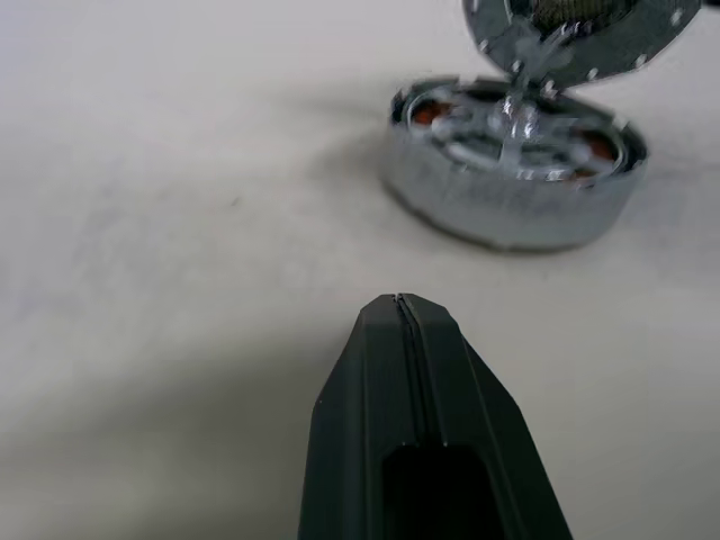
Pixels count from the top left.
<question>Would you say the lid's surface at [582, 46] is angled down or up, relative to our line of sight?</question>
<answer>Down.</answer>
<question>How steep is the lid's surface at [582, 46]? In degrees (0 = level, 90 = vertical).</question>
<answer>82°.</answer>
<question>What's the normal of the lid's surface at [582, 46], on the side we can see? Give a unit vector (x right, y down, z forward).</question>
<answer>[-0.37, 0.71, -0.60]</answer>
